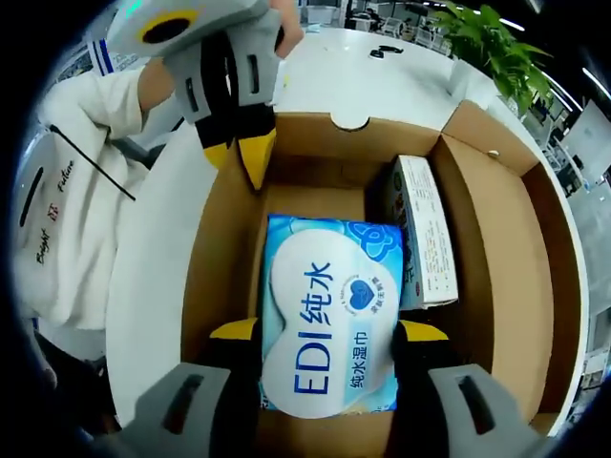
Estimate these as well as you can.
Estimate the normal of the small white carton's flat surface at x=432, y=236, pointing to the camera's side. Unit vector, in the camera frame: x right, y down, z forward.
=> x=-0.07, y=-0.43, z=-0.90
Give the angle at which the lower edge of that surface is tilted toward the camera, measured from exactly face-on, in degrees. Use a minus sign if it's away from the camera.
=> 27
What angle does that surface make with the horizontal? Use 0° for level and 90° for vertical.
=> 3 degrees
